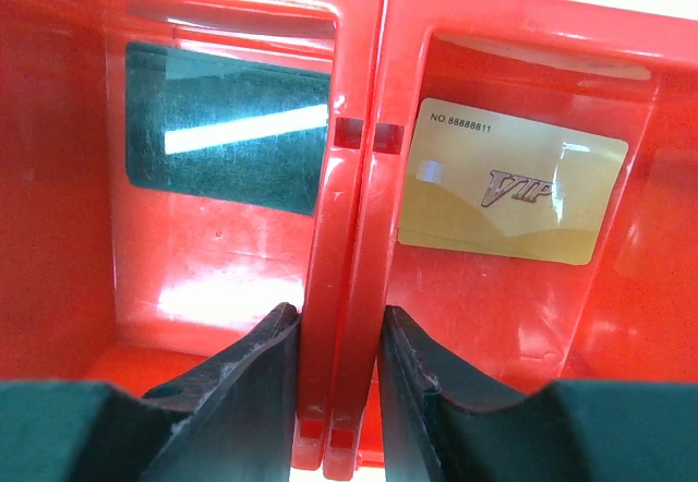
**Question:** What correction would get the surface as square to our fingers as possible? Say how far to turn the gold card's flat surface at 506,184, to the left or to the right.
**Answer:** 0 degrees.

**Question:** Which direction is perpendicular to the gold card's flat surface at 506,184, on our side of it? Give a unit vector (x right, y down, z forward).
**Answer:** x=0.01, y=0.25, z=-0.97

